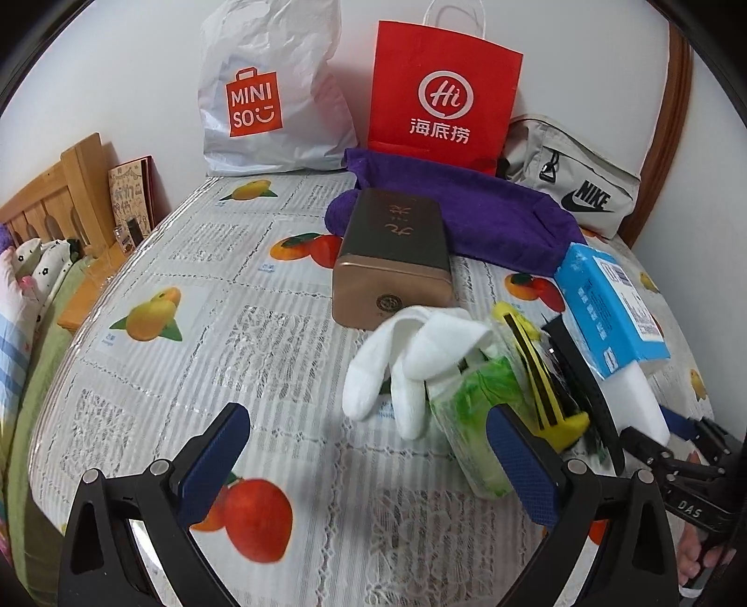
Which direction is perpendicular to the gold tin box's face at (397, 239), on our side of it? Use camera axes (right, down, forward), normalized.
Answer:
x=0.10, y=-0.67, z=-0.74
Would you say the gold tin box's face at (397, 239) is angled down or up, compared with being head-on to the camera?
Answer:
Up.
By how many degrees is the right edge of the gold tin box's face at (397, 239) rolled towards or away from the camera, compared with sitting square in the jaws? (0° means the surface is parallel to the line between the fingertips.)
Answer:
Away from the camera by 4 deg.
